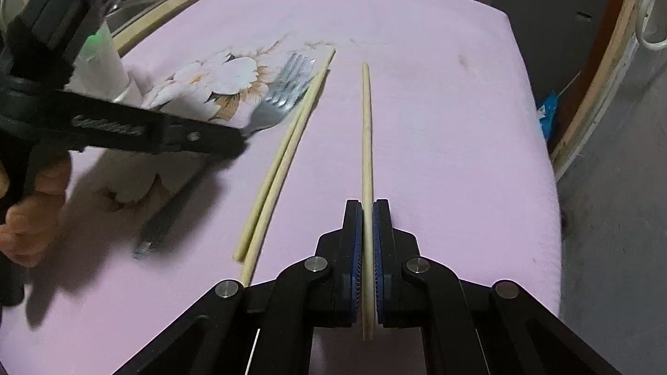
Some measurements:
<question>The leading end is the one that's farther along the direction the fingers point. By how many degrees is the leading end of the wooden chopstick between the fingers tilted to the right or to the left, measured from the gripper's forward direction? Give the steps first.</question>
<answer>Ends: upper (366, 62); lower (368, 340)
Axis, lower to upper (right, down, forward): (0.07, -0.82, 0.57)
Fingers: (0.10, -0.43, 0.90)
Result: 0 degrees</answer>
